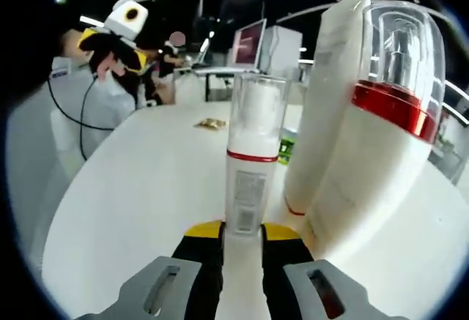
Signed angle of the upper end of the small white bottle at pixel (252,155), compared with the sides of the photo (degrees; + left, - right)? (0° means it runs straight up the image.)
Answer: -8
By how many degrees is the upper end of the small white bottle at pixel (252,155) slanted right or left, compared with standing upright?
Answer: Right by 1°
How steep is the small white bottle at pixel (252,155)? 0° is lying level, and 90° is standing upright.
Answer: 82°
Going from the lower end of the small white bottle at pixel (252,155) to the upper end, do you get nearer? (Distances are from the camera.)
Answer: Yes
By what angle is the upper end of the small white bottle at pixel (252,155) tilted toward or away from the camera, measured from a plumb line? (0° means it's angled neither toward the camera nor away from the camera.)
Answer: Away by 8°
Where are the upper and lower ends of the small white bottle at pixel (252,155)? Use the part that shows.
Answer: (263,75) and (240,234)
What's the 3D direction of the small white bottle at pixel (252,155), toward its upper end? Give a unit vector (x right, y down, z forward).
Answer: (0.09, -0.90, -0.42)
